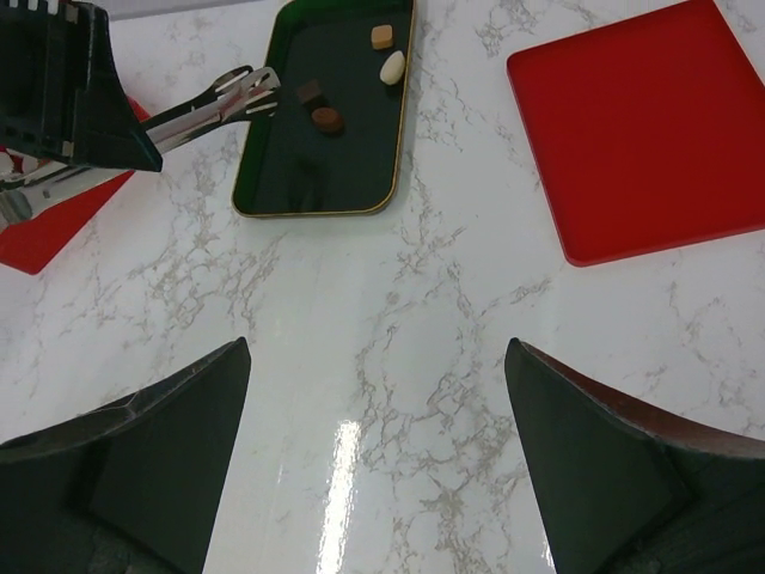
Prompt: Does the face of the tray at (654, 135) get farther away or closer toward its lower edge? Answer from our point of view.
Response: closer

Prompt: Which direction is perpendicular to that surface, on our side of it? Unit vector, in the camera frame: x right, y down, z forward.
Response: x=-0.26, y=-0.34, z=-0.90

